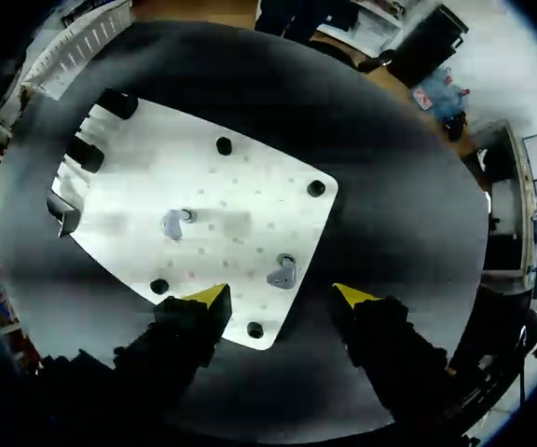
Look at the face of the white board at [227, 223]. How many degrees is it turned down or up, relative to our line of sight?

Up by 5°.

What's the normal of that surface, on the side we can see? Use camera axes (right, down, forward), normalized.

[0.13, -0.08, -0.99]

